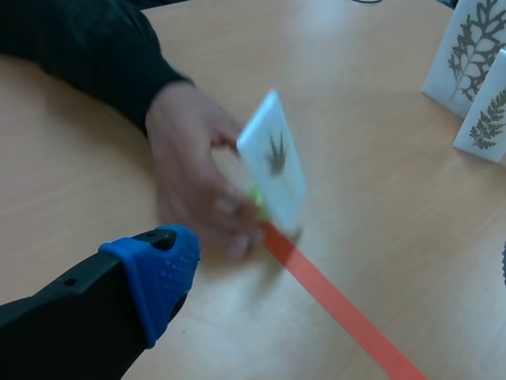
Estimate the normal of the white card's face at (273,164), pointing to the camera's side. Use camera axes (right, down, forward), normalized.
[0.88, 0.10, -0.46]
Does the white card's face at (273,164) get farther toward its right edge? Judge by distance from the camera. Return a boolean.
true
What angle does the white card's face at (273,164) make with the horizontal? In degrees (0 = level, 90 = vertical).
74°
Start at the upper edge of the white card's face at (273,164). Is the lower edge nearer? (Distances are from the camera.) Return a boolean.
false
